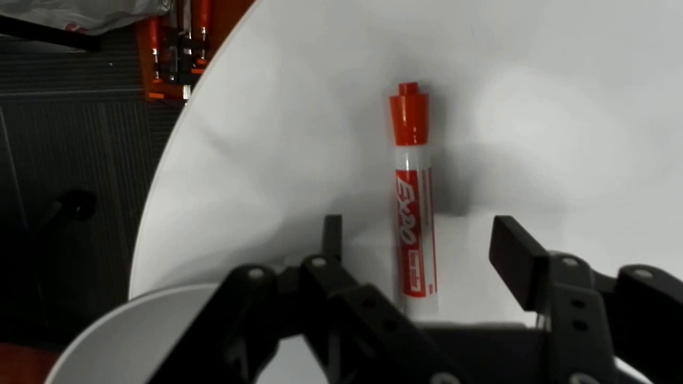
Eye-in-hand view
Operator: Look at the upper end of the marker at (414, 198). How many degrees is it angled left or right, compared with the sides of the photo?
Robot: 3° left
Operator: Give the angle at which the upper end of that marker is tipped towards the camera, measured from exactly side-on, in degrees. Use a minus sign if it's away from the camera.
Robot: 18
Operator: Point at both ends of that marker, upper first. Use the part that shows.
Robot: (408, 82) and (421, 316)
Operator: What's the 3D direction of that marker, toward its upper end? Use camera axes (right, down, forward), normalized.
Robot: (-0.10, -0.96, -0.26)
